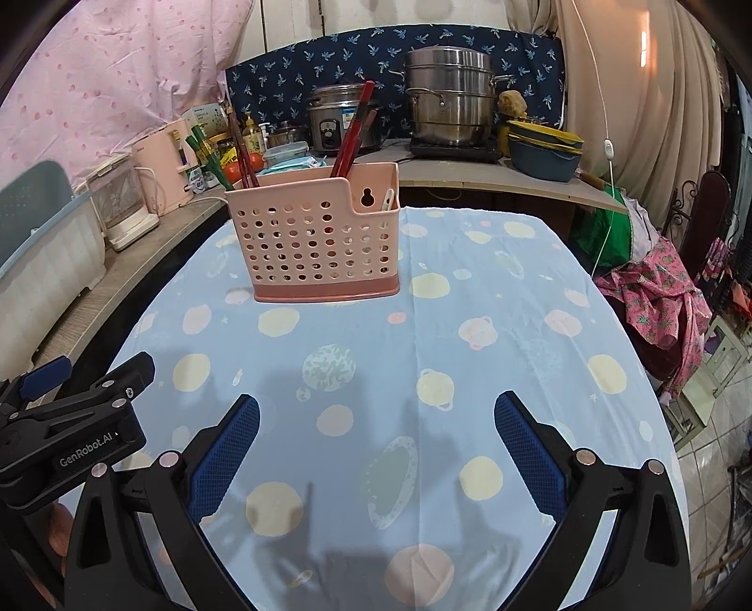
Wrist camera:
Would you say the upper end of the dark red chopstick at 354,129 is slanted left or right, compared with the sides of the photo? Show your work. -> Ends: upper 373,81; lower 336,178
Result: Right
